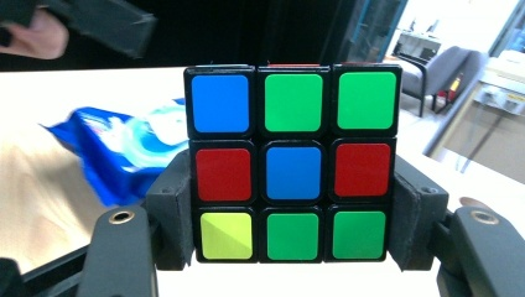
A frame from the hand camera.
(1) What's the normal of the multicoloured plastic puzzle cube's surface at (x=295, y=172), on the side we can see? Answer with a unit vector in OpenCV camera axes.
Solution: (0.00, 0.20, -0.98)
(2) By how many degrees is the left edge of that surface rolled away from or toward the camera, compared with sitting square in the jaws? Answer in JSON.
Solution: {"direction": "none", "degrees": 0}
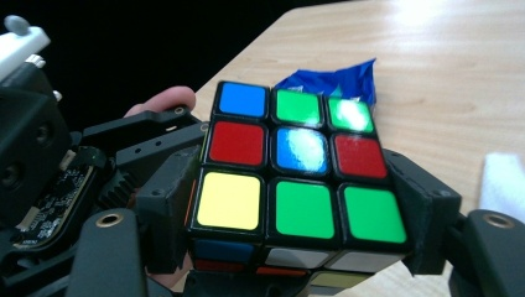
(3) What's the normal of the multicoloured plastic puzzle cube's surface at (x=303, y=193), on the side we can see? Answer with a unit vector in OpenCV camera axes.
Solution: (0.17, -0.55, -0.82)
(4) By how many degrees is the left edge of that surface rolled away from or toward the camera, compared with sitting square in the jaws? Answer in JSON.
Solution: {"direction": "toward", "degrees": 9}
